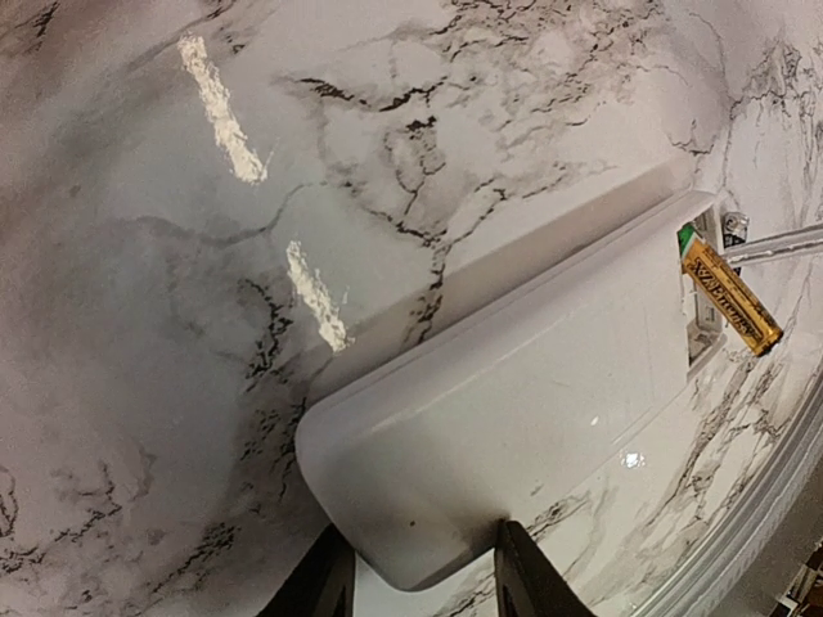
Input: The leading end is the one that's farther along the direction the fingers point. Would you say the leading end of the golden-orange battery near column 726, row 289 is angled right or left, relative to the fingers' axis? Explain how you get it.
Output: Ends: upper column 676, row 236; lower column 772, row 346
Axis, lower to upper (right, down, forward): x=-0.52, y=-0.73, z=0.44
Fingers: x=0.02, y=-0.39, z=0.92
Result: left
